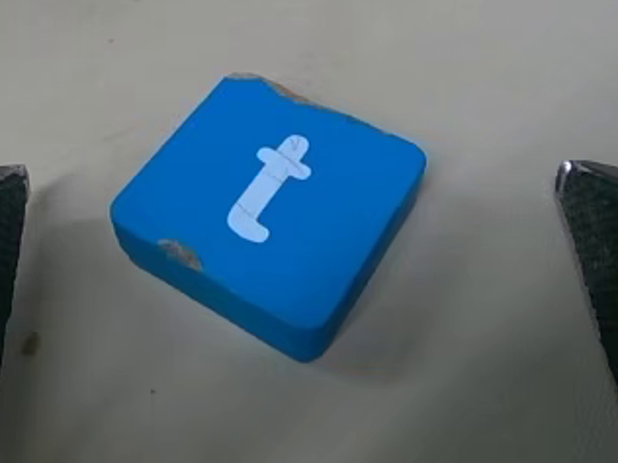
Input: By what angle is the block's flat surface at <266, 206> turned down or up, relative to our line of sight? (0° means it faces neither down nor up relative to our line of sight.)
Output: up by 34 deg
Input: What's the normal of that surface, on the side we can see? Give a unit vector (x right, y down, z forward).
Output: x=0.04, y=-0.53, z=-0.85
